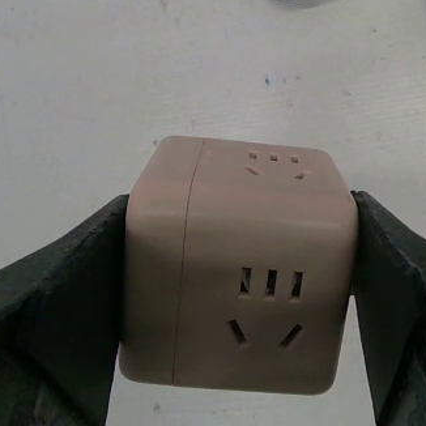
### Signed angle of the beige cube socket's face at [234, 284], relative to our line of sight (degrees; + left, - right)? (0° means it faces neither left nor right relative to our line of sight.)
3

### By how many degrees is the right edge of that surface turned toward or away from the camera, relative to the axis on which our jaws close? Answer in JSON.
{"direction": "away", "degrees": 1}

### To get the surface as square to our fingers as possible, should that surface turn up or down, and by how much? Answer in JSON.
{"turn": "down", "degrees": 38}

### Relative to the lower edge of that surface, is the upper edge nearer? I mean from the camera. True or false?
true

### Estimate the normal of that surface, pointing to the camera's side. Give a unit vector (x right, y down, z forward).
[-0.09, 0.36, -0.93]

